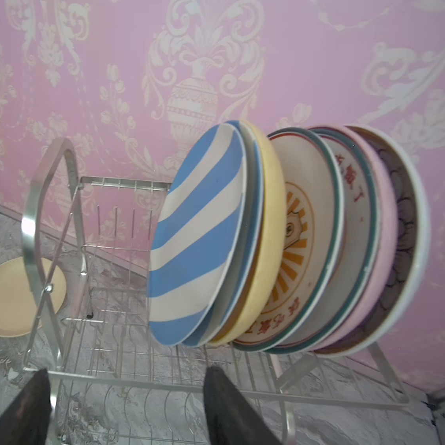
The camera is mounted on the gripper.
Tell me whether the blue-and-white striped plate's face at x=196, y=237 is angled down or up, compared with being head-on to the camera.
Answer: up
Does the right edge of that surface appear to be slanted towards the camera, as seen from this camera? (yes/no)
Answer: yes
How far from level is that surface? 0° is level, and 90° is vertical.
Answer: 75 degrees
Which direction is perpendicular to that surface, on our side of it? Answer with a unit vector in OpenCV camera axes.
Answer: [-0.85, -0.29, -0.44]
